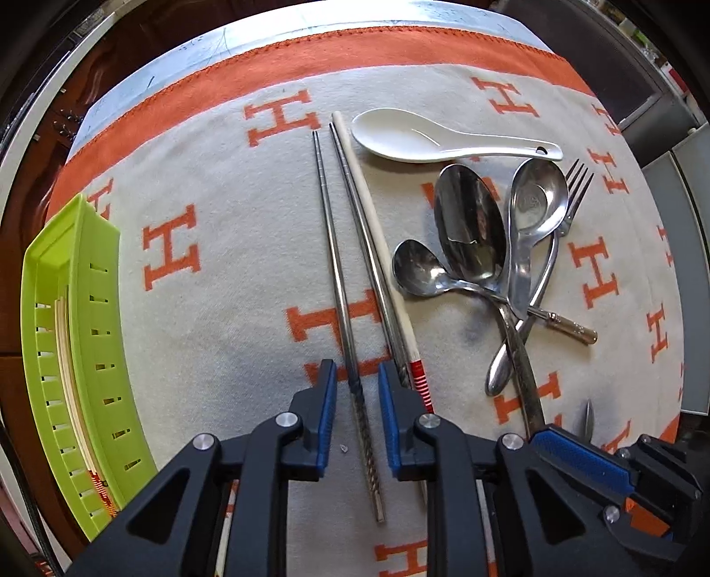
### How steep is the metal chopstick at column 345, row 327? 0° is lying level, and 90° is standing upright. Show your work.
Ends: upper column 315, row 130; lower column 380, row 522
Axis, lower to upper (right, down, forward): x=-0.16, y=-0.98, z=0.14
Up: x=-0.01, y=-0.15, z=-0.99
Result: 0°

